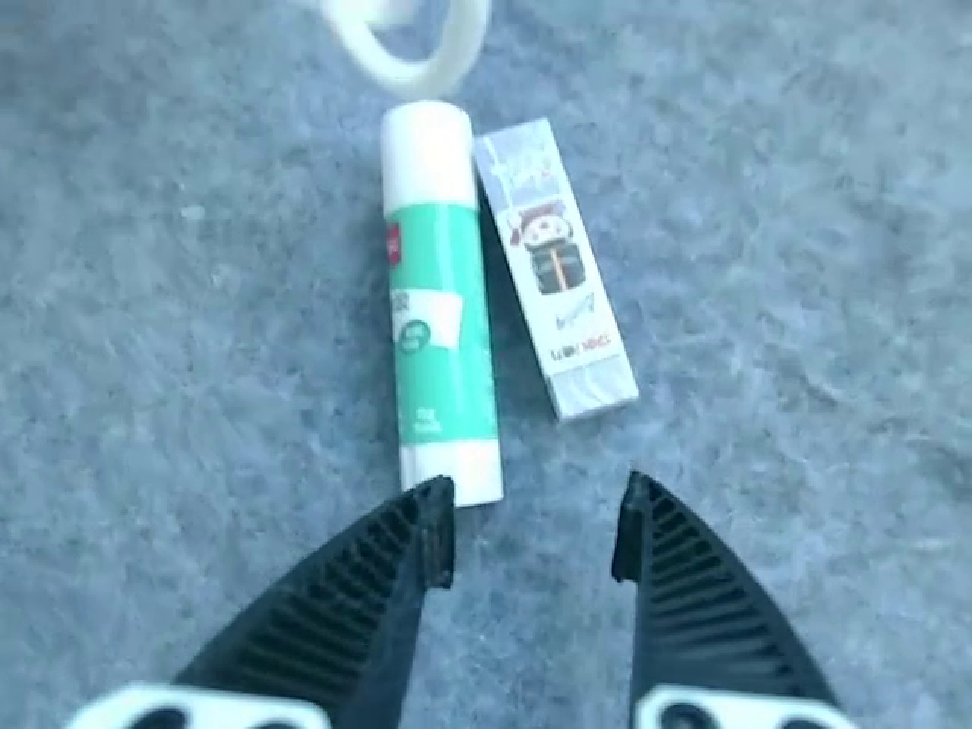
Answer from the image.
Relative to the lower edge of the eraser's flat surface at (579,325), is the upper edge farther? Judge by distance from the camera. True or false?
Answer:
True.
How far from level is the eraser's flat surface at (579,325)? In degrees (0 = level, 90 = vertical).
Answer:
4 deg.
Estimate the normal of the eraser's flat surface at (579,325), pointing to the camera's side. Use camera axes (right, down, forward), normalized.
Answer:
[-0.08, -0.12, -0.99]
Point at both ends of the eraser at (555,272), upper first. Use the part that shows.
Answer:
(509,125) and (598,412)
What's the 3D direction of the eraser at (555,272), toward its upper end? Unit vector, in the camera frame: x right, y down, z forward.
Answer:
[-0.27, -0.95, 0.18]
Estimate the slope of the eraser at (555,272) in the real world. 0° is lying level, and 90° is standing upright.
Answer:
0 deg.
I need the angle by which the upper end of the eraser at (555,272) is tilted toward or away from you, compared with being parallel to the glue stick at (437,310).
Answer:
Away from me by 4 deg.
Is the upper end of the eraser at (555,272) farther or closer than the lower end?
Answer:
Farther.
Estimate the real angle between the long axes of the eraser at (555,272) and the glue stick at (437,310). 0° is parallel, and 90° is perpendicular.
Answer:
13 deg.
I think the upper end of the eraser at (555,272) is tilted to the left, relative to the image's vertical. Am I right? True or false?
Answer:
True.
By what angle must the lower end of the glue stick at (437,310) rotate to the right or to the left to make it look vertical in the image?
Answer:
Turn it to the left by 4 deg.
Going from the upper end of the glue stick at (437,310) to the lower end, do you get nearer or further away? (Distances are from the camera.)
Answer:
Nearer.
